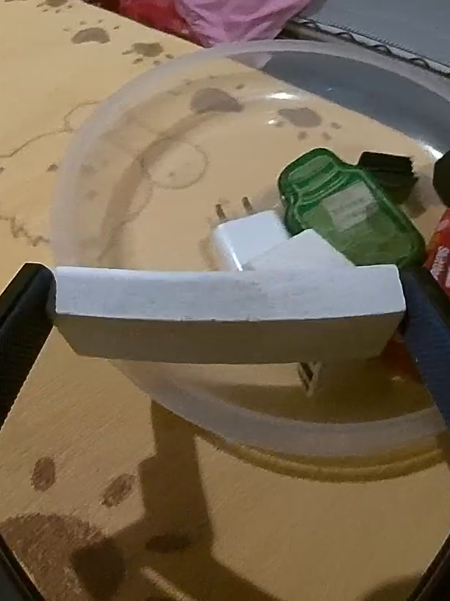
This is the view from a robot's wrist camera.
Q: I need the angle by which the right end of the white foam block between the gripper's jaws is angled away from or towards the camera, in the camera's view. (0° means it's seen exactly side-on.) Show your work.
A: Ends: right x=404, y=314; left x=52, y=309
Axis, left to right (right, down, forward): (1.00, 0.02, 0.04)
Result: away from the camera by 3 degrees
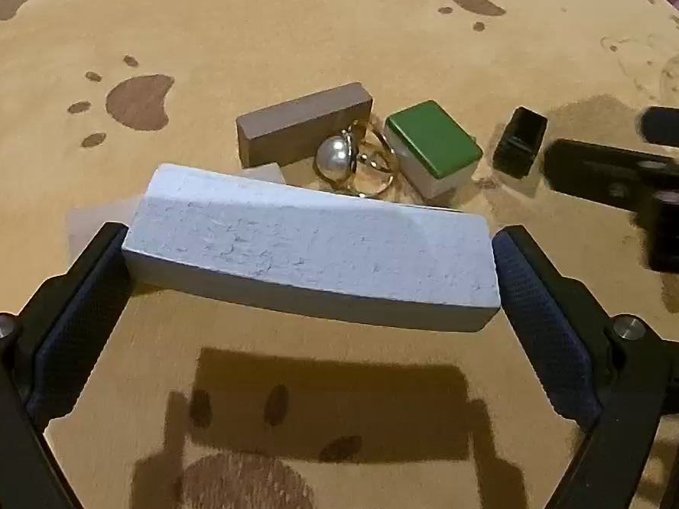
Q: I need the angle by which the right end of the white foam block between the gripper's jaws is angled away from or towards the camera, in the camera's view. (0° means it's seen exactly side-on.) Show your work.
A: Ends: right x=503, y=273; left x=129, y=218
Axis, left to right (right, down, forward): (0.99, 0.14, 0.07)
Result: away from the camera by 1 degree
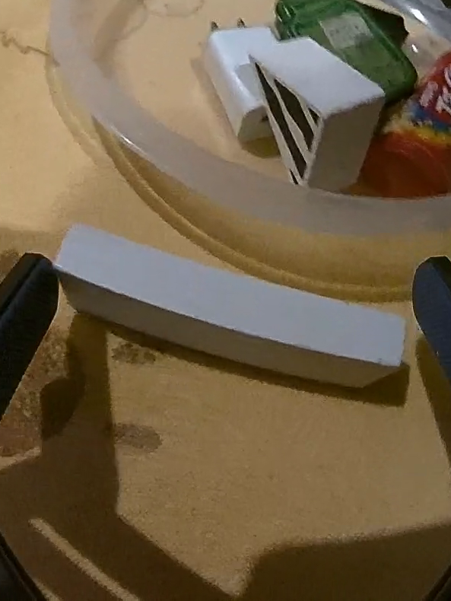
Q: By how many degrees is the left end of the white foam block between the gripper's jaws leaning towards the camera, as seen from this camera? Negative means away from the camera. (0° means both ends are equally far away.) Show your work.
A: Ends: left x=57, y=255; right x=402, y=361
Axis, right to left (right, down, forward): (-0.95, -0.30, -0.02)
Result: 3
